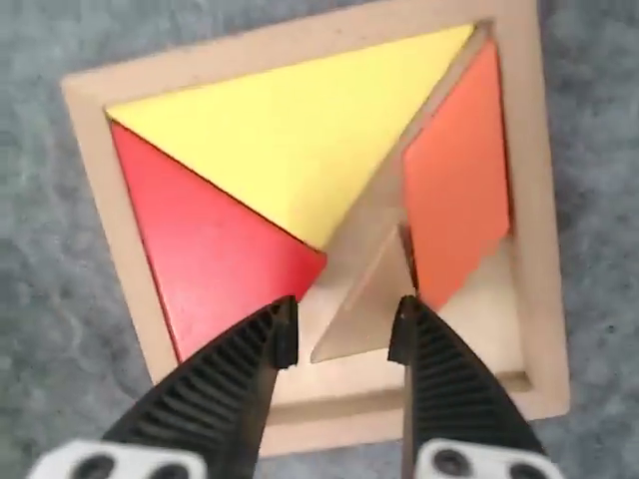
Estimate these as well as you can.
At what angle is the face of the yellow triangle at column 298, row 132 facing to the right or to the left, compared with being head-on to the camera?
8° left

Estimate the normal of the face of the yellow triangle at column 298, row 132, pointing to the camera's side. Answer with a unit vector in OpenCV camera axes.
(-0.09, 0.19, -0.98)

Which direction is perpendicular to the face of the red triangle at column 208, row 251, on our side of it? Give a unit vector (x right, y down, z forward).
(-0.08, 0.21, -0.97)

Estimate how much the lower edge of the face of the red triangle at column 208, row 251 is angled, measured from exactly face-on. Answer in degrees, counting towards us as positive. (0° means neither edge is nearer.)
-14

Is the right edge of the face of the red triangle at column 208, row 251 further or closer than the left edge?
Closer

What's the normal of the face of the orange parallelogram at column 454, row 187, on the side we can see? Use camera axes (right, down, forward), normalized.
(-0.09, 0.21, -0.97)

